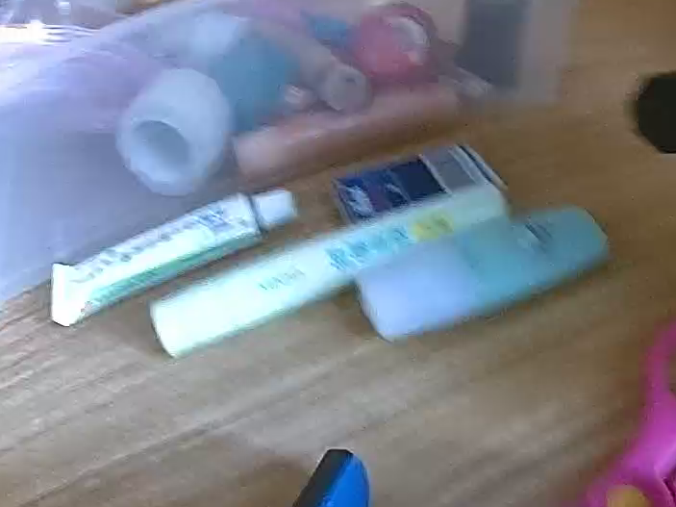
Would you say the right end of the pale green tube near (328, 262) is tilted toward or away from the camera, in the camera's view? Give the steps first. Ends: right (504, 193); left (157, 339)
Axis, left to right (right, down, forward): (0.92, -0.36, 0.17)
Result: away
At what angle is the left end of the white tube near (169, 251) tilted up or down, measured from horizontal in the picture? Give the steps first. Ends: left (48, 309); right (295, 200)
Result: 24° down
